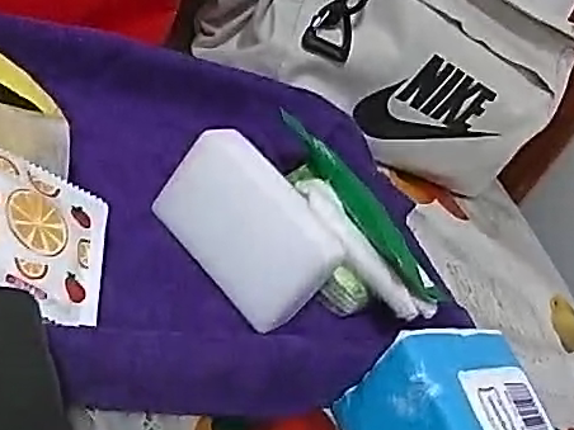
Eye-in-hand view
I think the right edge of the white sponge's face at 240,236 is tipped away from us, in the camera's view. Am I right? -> No
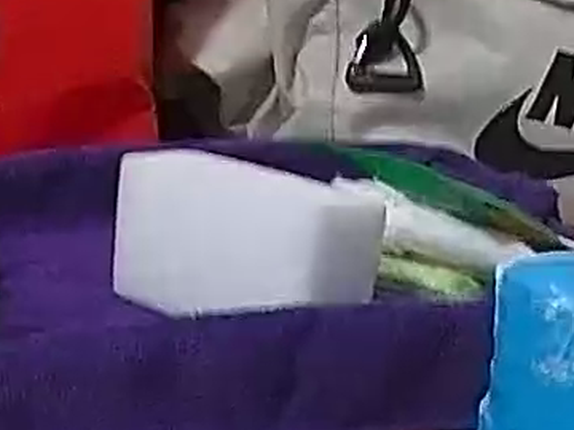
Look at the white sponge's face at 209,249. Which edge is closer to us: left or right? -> Right
